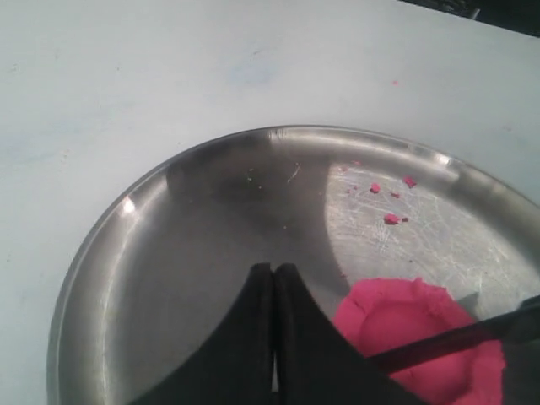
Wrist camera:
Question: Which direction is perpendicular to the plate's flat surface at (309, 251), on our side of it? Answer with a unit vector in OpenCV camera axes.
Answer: x=0.12, y=-0.72, z=-0.68

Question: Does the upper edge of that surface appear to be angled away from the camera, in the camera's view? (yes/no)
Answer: yes

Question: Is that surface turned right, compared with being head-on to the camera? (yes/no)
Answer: yes

